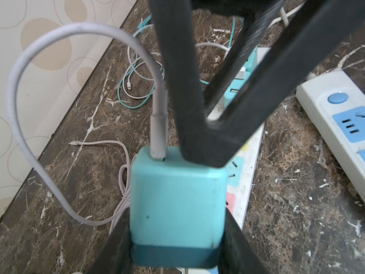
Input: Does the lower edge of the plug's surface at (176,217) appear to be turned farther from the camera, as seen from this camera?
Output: Yes.
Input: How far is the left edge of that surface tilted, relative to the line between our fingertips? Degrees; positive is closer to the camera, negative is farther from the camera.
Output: -2
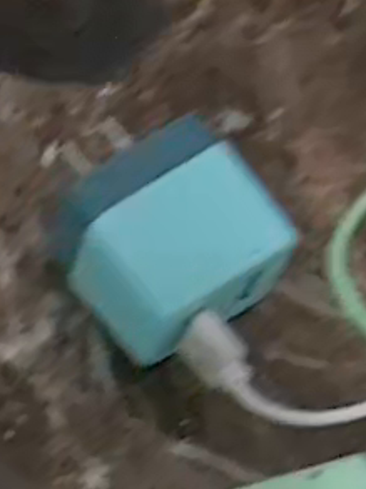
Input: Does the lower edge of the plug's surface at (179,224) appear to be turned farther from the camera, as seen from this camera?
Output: No.
